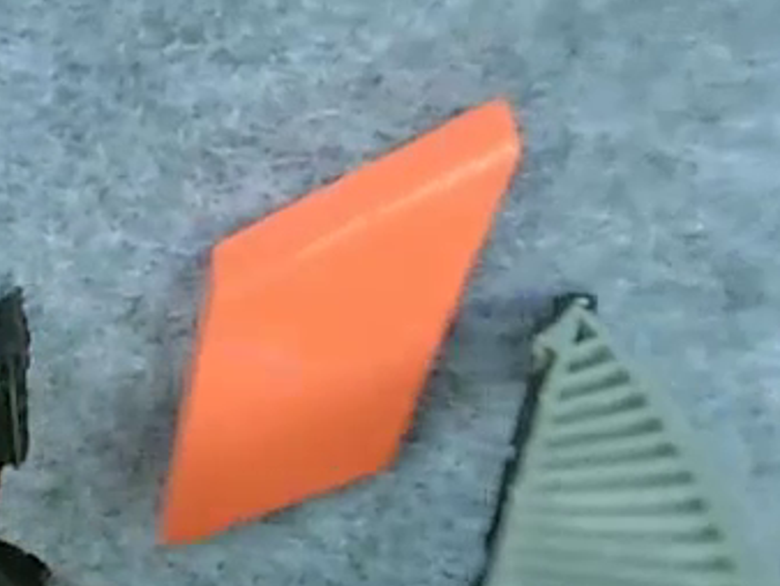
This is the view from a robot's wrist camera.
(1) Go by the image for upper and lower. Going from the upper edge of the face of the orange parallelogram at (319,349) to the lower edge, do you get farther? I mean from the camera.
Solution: yes
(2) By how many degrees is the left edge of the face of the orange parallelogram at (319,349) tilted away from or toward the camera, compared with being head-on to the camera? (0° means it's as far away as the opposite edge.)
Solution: toward by 2°
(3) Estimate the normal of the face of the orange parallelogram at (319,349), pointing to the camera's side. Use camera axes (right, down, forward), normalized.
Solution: [0.08, 0.65, -0.76]
